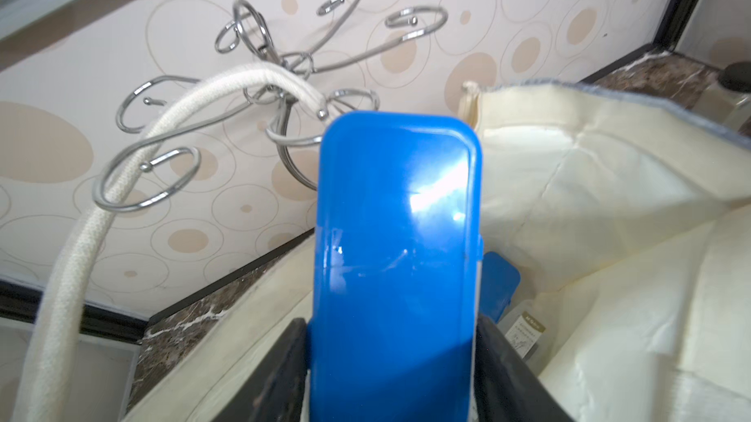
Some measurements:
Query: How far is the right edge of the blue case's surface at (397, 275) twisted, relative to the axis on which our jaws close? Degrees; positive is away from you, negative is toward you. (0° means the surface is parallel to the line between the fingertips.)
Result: -3
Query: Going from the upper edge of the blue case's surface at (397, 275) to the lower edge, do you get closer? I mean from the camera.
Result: No.
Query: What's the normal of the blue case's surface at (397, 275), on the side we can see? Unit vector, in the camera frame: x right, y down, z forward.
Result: x=-0.09, y=0.08, z=-0.99
